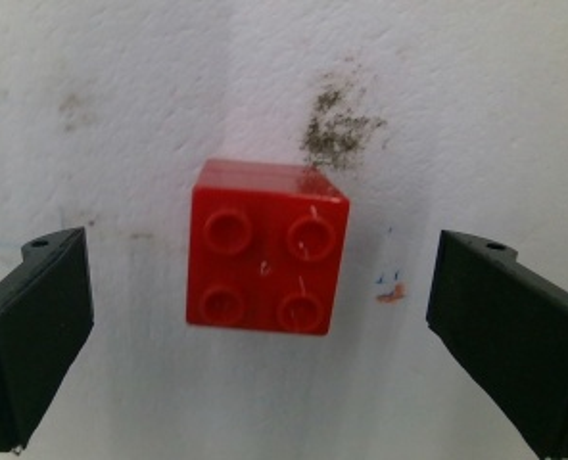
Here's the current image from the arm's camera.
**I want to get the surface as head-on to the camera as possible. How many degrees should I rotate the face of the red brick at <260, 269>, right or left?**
turn it left by 5 degrees

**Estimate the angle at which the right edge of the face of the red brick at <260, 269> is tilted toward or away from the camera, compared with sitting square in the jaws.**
0 degrees

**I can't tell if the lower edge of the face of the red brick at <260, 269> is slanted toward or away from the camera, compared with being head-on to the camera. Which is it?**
away from the camera

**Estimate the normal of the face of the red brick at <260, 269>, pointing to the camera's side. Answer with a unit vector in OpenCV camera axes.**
x=0.14, y=0.22, z=-0.97

